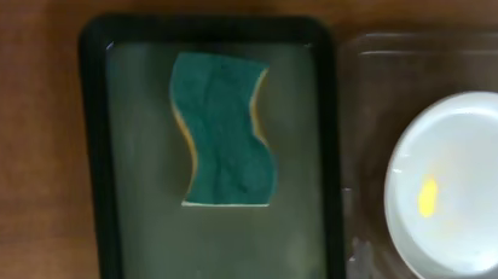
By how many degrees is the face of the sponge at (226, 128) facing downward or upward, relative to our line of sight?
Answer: up by 10 degrees
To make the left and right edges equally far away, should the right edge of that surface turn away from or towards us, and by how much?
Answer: turn it towards us by 1 degree
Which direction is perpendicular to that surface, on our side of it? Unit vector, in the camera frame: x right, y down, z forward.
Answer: [0.07, -0.14, -0.99]
